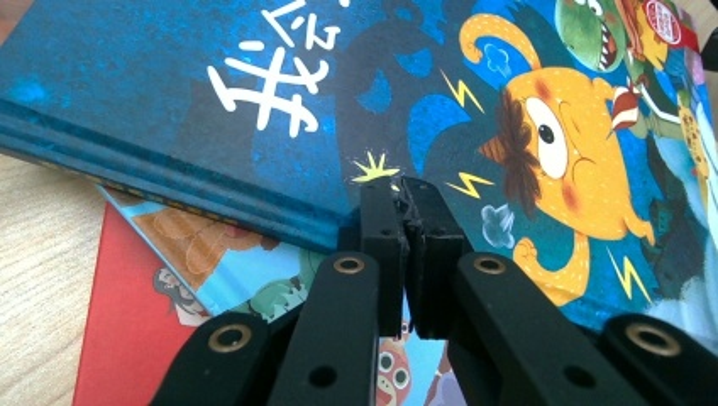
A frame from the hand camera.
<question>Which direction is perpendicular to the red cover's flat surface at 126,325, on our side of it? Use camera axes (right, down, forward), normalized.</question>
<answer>[0.36, -0.28, -0.89]</answer>
